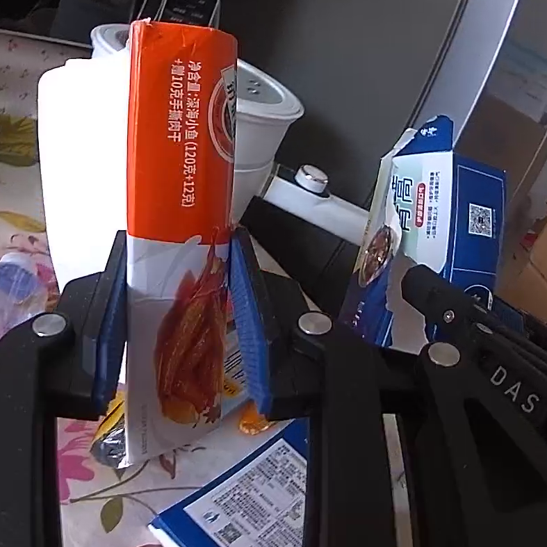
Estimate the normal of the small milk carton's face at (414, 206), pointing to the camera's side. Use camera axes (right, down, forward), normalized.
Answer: [-0.78, -0.20, -0.59]
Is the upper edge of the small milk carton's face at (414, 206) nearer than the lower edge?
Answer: no
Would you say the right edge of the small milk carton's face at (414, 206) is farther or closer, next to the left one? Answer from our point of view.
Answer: closer
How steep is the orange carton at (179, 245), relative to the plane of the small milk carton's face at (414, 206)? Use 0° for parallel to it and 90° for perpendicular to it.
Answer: 19 degrees
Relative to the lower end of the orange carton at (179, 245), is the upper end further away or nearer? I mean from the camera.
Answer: nearer
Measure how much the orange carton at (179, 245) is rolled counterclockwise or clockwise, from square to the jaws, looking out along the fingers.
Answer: clockwise by 2 degrees
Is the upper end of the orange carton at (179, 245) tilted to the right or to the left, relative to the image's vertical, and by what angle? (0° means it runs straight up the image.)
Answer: to the right by 2 degrees
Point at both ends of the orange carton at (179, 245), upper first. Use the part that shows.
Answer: (188, 22) and (170, 465)
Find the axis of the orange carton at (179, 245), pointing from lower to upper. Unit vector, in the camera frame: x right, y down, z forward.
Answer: [0.08, -0.94, -0.33]
